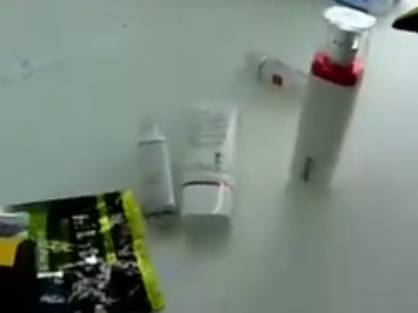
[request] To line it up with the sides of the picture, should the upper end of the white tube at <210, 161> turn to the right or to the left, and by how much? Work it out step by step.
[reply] Ends: upper <215, 104>; lower <206, 218>
Result: Turn it left by 4°
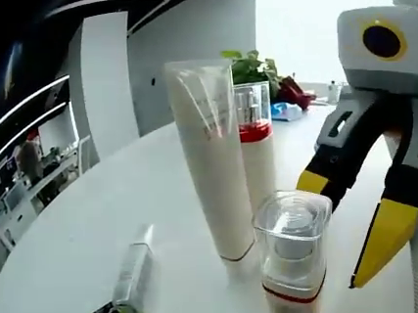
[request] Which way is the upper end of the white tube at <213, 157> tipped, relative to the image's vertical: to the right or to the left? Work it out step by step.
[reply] Ends: upper <199, 55>; lower <240, 259>
Result: Left
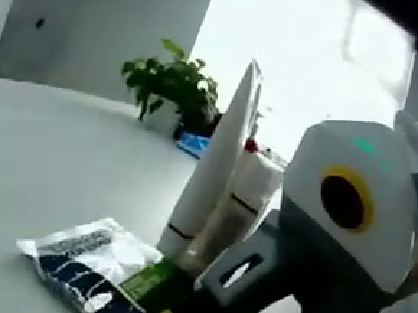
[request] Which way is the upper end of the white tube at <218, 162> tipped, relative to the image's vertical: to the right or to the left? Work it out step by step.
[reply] Ends: upper <261, 64>; lower <166, 257>
Result: Right
